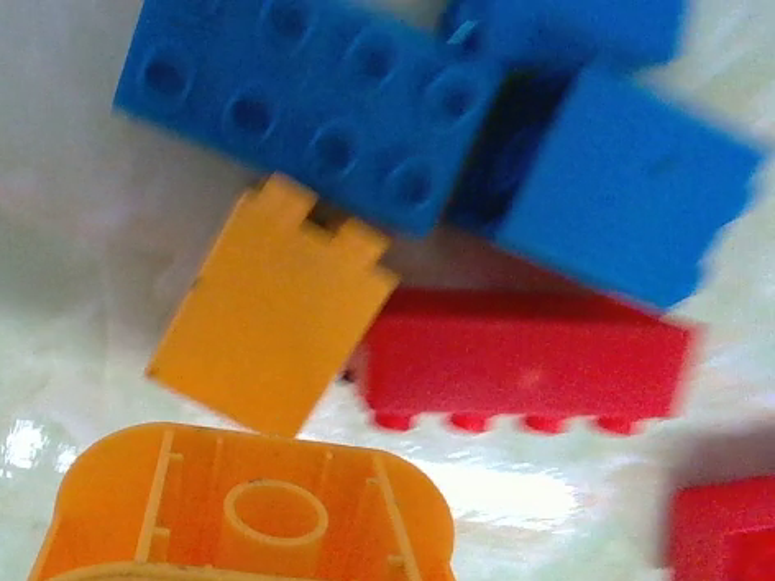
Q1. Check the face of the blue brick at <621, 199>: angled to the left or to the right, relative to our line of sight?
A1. Right

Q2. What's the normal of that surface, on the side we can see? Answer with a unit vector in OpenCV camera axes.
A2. x=0.25, y=0.18, z=-0.95

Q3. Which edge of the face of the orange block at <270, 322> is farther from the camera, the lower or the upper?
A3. Lower

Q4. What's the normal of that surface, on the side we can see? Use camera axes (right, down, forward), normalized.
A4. x=0.23, y=0.18, z=-0.96

